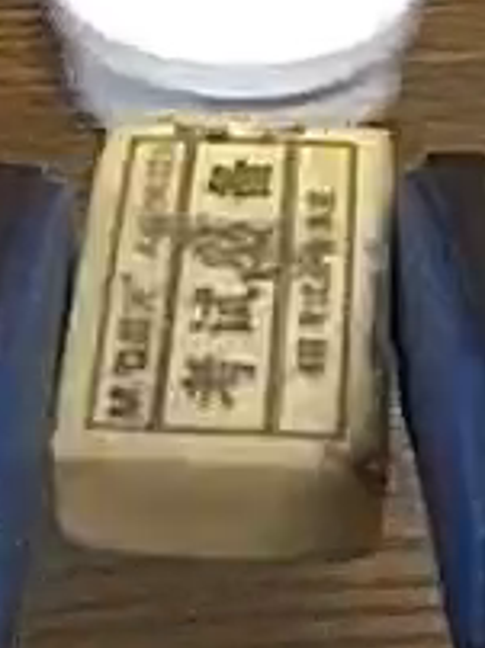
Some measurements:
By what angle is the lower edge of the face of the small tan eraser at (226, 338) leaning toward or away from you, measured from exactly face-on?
toward by 41°

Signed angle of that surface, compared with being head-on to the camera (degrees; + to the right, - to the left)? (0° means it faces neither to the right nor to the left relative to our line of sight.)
0

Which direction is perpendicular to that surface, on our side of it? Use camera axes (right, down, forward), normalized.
(0.00, -0.65, -0.76)

